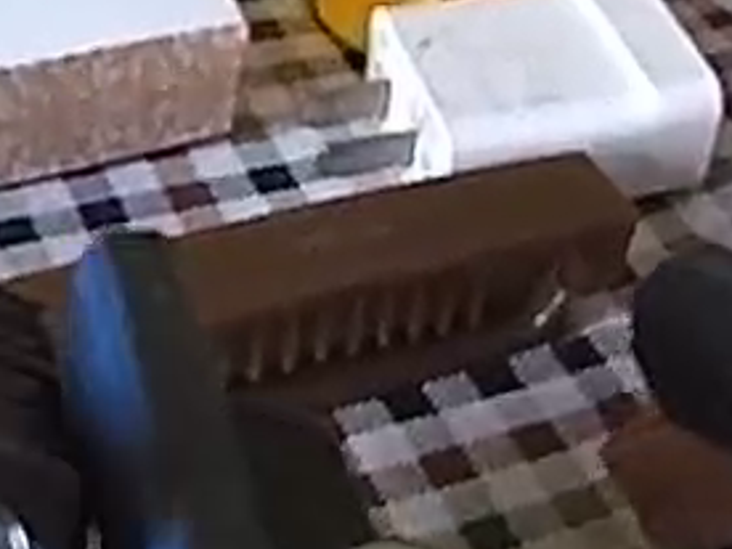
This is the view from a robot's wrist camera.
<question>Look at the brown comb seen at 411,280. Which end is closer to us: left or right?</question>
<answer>left</answer>
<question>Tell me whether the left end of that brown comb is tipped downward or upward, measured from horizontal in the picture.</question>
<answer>down</answer>
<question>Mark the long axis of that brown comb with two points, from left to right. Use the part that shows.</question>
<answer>186,340 and 633,213</answer>
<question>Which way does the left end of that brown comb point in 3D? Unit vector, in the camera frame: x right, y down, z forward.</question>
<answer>x=-0.89, y=0.23, z=-0.40</answer>
